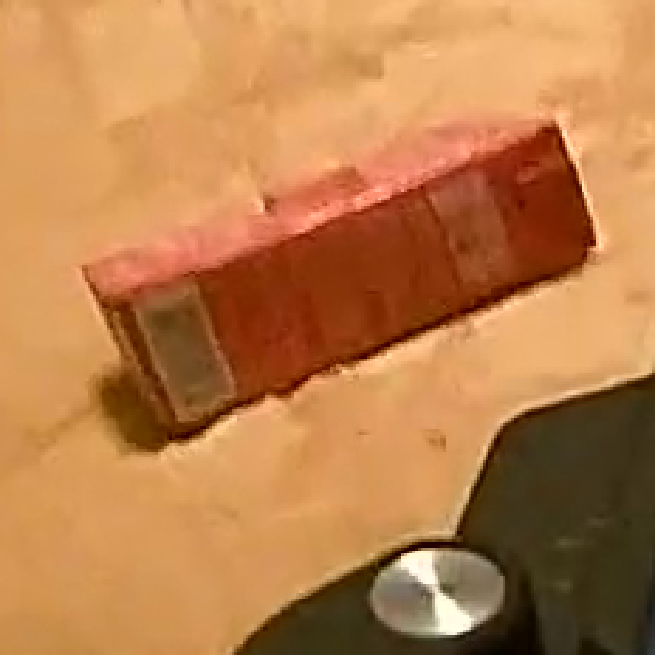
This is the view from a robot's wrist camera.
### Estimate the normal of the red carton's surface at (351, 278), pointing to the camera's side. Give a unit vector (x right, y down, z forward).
(0.27, 0.15, -0.95)

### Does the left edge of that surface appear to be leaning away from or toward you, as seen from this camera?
toward

